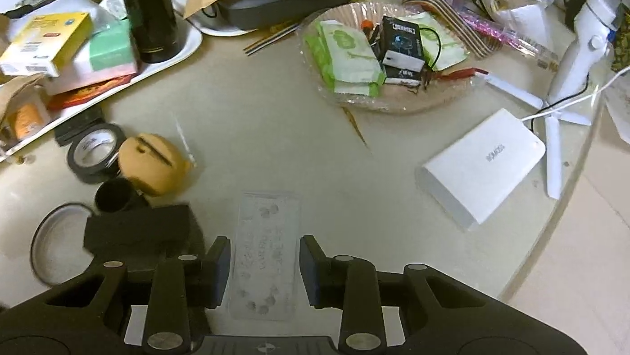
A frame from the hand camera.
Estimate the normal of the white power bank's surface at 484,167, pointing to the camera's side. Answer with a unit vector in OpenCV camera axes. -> (0.04, -0.57, -0.82)
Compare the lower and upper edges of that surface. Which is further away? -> upper
